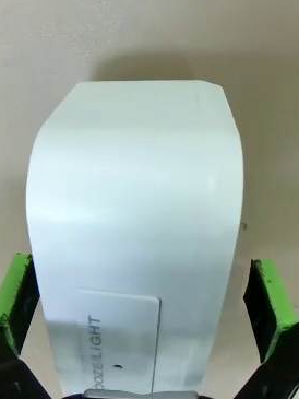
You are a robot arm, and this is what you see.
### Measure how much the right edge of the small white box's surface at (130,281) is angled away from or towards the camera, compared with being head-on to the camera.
towards by 4°

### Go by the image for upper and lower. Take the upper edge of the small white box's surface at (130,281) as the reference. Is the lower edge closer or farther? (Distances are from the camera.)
farther

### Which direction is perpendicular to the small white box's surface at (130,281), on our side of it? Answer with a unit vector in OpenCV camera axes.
x=-0.01, y=0.50, z=-0.86

